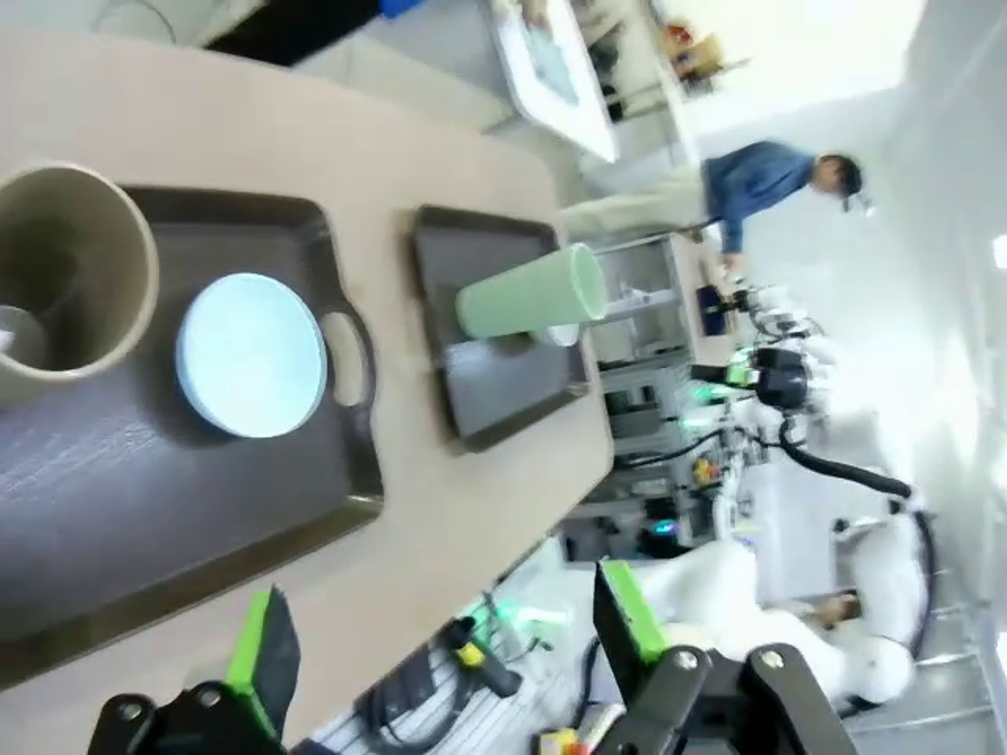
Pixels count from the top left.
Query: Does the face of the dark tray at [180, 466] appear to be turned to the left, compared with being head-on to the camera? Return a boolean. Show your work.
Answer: Normal (right, down, forward): [0.86, -0.15, -0.50]
Result: false
